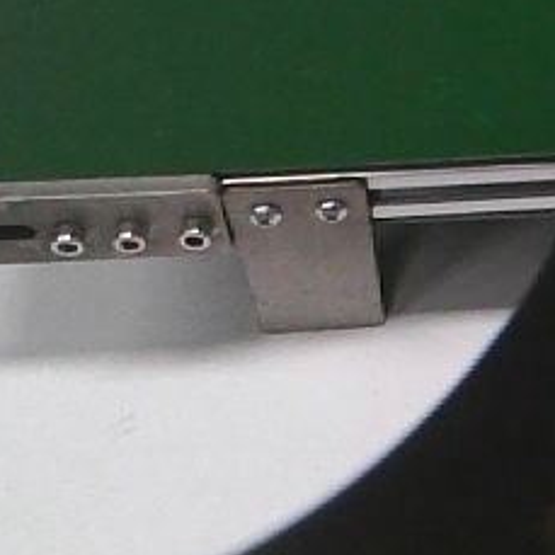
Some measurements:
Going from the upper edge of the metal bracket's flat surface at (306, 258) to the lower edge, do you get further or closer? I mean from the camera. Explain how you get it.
Normal (right, down, forward): [-0.05, 0.86, -0.51]
Result: Further

